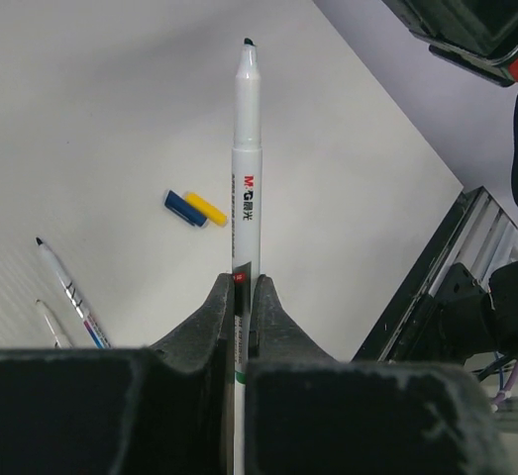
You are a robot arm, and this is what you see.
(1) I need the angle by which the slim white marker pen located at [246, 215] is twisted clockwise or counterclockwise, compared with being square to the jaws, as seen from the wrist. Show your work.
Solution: Ends: upper [250, 39]; lower [242, 383]
Axis, lower to upper (right, down, forward): x=0.03, y=-0.95, z=-0.30
Fingers: x=0.02, y=-0.76, z=0.65
Result: Clockwise by 3 deg.
